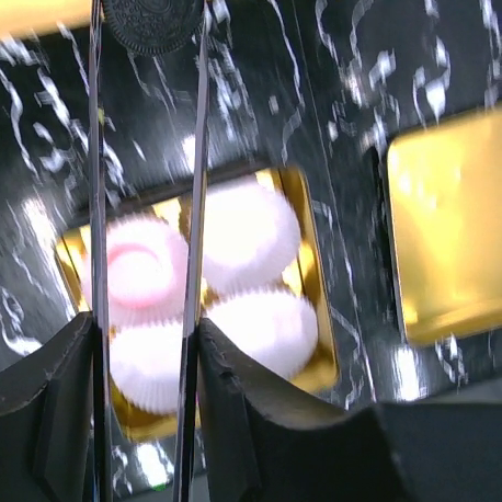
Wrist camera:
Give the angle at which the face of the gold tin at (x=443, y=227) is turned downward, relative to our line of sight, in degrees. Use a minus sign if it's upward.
16
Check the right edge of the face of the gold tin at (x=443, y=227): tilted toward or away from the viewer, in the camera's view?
Away
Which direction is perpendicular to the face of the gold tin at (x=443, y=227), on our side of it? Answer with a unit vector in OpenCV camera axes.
[0.29, 0.26, -0.92]
